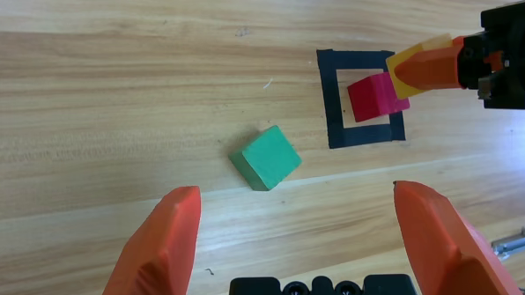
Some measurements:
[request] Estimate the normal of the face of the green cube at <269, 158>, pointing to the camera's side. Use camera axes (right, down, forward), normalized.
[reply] (0.33, -0.12, -0.93)
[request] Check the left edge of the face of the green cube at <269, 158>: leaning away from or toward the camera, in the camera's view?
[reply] toward
